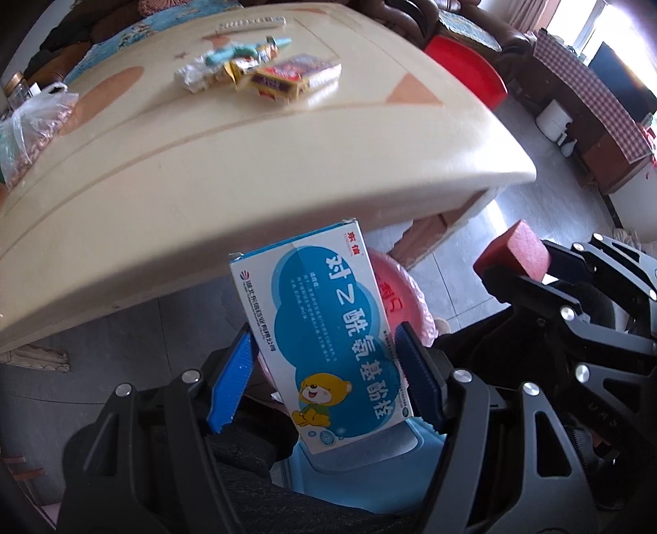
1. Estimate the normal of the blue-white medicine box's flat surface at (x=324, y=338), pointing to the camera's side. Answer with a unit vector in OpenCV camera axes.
x=0.12, y=-0.01, z=-0.99
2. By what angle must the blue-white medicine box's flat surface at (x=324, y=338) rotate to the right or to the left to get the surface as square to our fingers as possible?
Turn it 6 degrees left.
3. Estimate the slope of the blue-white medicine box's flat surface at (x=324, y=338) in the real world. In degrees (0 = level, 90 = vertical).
19 degrees.
